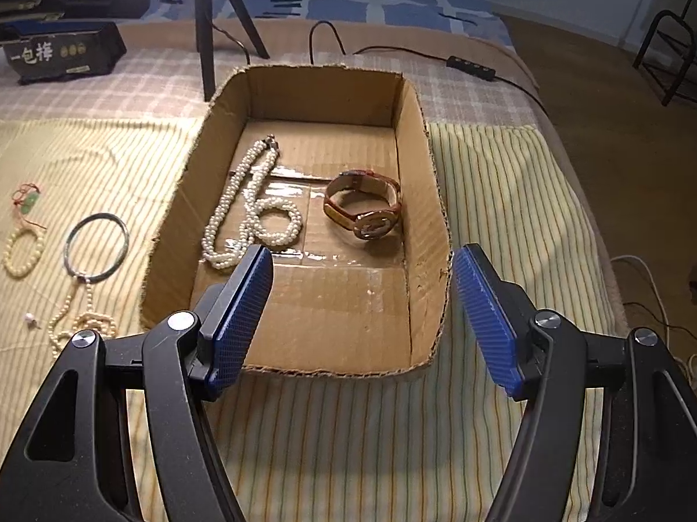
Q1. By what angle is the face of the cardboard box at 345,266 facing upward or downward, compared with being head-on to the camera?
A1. 27° up

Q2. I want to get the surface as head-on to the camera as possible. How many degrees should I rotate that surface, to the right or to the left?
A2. Turn it 2° left

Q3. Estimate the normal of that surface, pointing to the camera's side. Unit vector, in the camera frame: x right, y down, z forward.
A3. x=0.04, y=-0.47, z=-0.88

